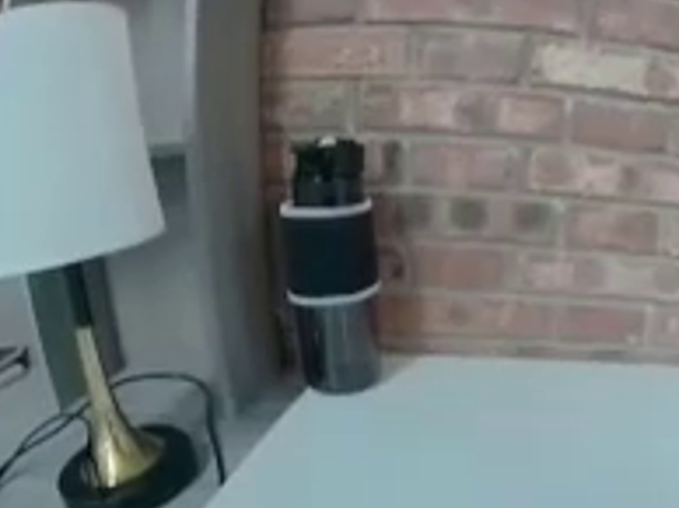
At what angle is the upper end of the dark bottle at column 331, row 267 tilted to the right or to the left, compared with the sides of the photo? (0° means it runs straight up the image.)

left by 2 degrees

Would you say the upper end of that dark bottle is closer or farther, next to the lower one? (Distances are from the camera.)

closer

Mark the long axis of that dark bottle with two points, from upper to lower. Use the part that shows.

column 331, row 137 and column 340, row 393

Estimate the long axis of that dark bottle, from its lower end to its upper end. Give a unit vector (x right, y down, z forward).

(-0.02, -0.98, -0.18)

